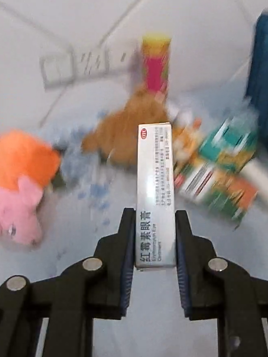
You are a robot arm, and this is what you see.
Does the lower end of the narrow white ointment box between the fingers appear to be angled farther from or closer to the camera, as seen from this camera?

closer

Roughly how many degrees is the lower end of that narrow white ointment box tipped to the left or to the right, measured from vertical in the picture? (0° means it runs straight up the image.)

left by 2°

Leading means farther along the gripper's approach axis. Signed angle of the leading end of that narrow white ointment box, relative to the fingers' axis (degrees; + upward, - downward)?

43

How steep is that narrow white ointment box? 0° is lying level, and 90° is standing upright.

16°

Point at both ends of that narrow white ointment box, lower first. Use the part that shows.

(152, 269) and (156, 121)

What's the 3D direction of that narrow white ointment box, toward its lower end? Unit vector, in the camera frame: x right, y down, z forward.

[-0.07, 0.90, -0.43]

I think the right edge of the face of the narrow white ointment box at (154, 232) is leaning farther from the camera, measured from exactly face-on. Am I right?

no

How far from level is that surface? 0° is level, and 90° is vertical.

21°

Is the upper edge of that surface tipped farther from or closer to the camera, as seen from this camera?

farther

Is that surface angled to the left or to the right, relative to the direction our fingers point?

left

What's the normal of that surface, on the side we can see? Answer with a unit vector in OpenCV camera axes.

[-0.24, -0.39, -0.89]

